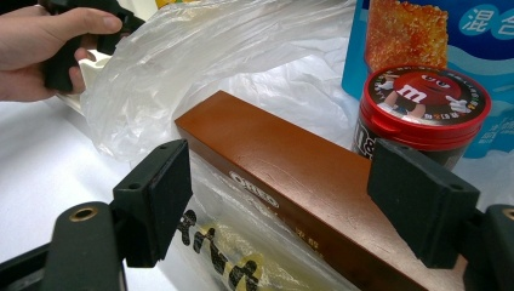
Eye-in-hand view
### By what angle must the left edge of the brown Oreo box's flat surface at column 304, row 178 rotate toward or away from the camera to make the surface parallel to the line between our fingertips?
turn it 8° toward the camera

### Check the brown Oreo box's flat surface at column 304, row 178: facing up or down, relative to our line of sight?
up

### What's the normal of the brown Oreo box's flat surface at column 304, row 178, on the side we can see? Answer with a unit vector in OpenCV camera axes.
x=-0.13, y=-0.68, z=-0.72

